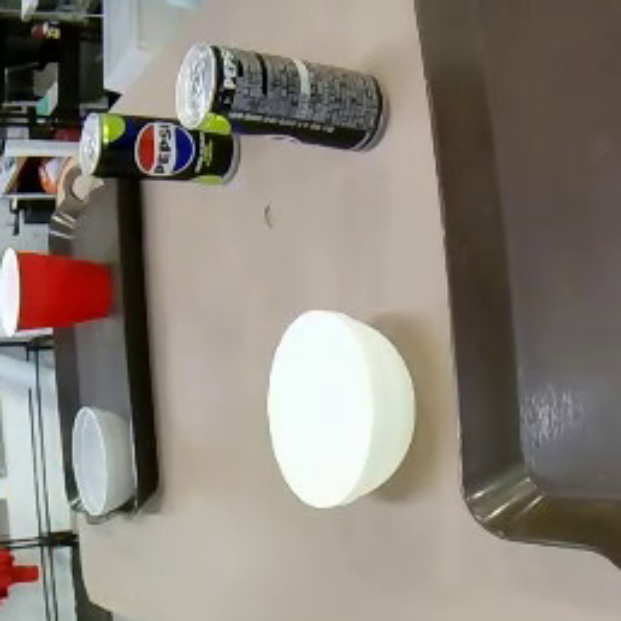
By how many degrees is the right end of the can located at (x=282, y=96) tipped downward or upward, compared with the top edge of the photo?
downward by 12°

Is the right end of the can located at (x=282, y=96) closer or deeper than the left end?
deeper

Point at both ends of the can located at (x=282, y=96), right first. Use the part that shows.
(x=385, y=120) and (x=177, y=77)

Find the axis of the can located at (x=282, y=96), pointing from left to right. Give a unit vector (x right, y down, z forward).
[0.85, 0.08, 0.52]

